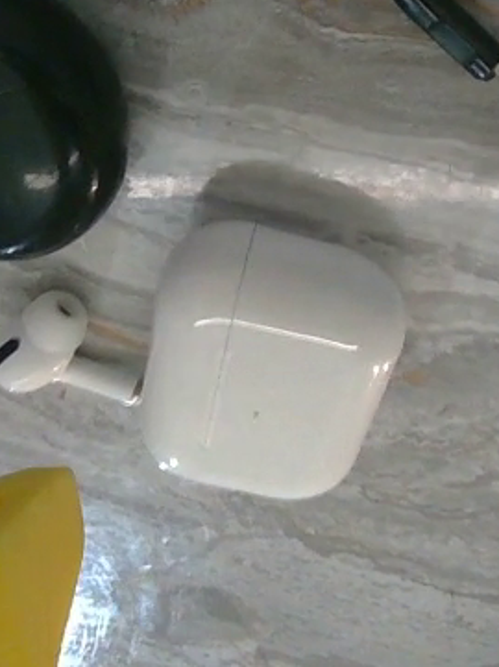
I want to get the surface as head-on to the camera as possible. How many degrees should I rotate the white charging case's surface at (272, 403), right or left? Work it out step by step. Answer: Normal (right, down, forward): (-0.07, 0.64, -0.76)
Result: Turn it 4 degrees right.
